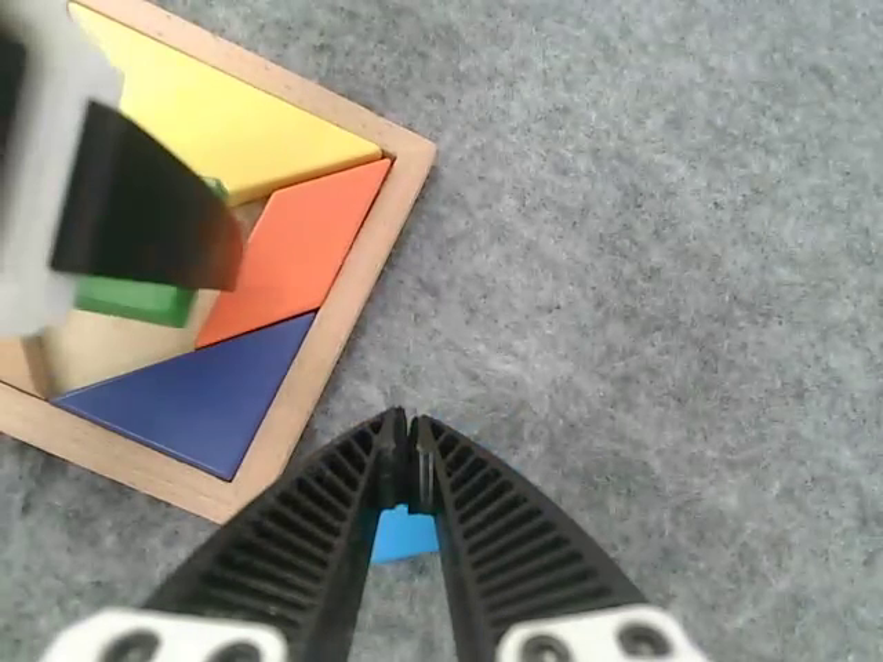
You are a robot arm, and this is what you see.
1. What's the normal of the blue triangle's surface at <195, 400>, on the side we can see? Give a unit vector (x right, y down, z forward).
x=0.13, y=-0.27, z=-0.95
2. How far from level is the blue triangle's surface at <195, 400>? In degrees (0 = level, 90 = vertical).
4 deg
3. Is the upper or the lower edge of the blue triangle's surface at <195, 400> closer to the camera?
lower
